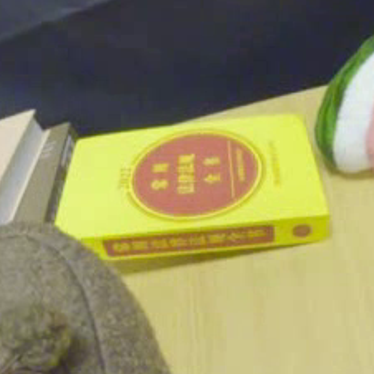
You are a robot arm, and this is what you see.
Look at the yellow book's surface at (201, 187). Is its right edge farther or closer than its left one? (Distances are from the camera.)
Closer.
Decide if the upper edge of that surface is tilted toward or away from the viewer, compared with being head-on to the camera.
Away from the viewer.
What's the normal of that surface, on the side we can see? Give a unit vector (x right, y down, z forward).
x=-0.21, y=-0.69, z=-0.69
